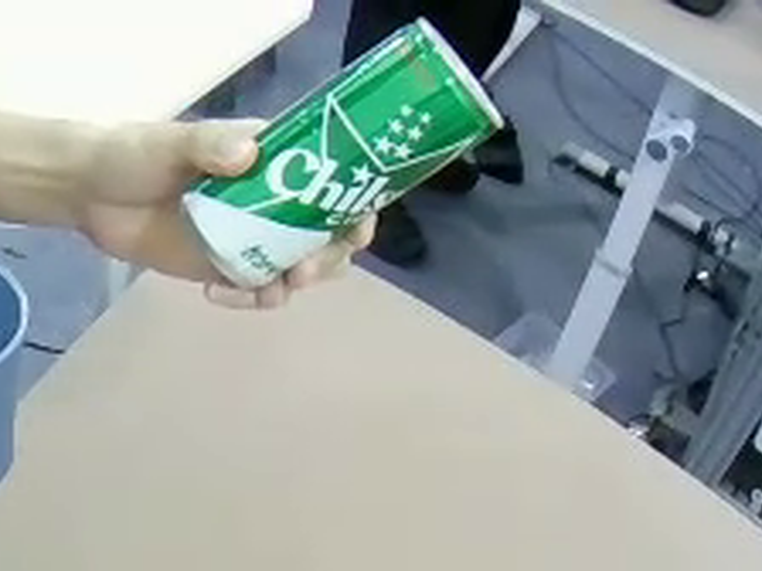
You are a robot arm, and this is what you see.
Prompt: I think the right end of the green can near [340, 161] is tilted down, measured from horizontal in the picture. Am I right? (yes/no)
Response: no

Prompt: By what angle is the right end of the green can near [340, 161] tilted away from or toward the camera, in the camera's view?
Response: 23° toward

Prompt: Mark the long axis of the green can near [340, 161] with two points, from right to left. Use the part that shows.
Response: [467, 66] and [212, 259]

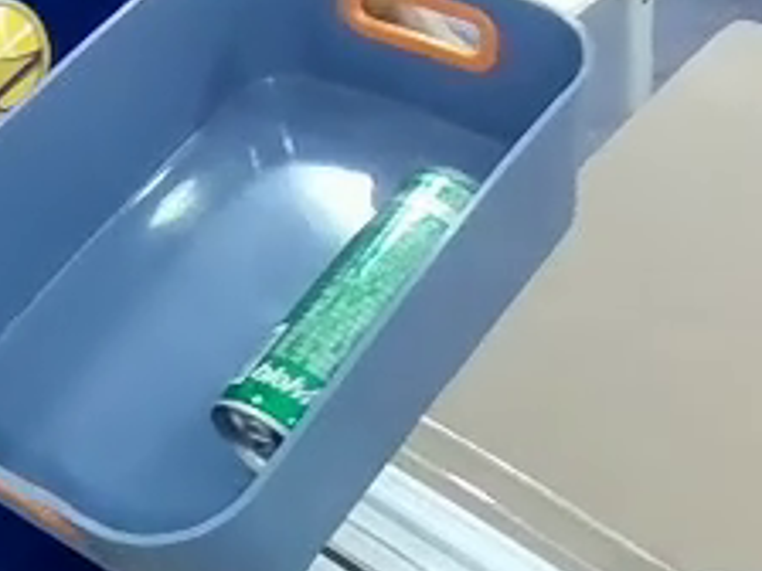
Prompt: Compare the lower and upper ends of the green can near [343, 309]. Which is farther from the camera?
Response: upper

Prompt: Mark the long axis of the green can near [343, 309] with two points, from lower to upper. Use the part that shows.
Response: [229, 451] and [459, 170]

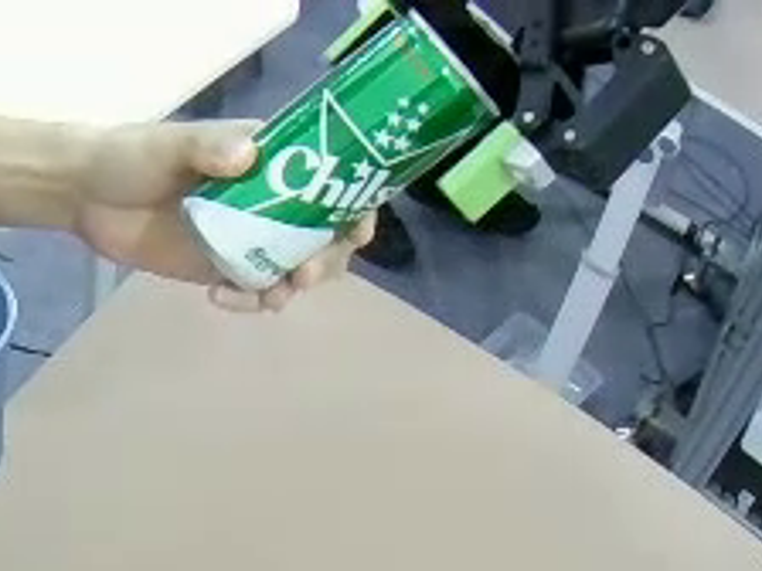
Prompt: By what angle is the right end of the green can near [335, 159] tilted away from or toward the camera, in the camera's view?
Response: 17° toward

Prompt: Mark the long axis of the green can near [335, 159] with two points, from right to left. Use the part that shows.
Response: [450, 53] and [218, 268]

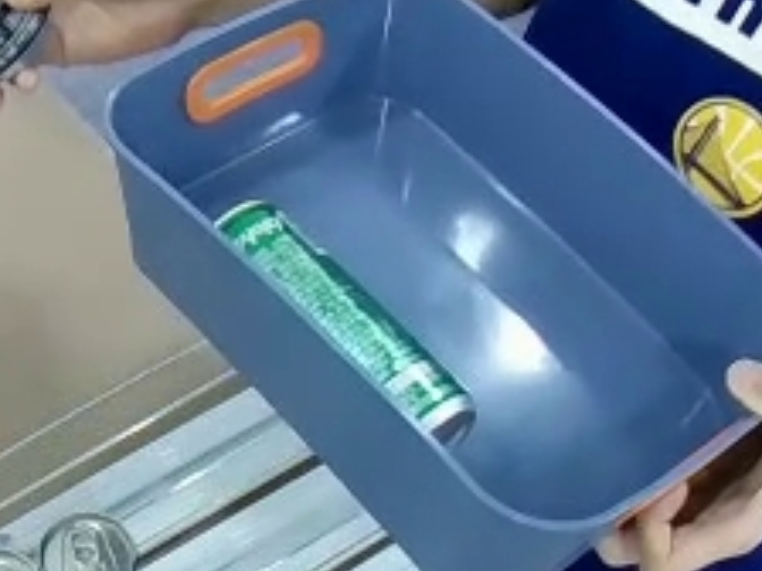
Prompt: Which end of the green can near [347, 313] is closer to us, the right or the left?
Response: right

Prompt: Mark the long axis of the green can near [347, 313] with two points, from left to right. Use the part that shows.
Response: [231, 206] and [458, 425]

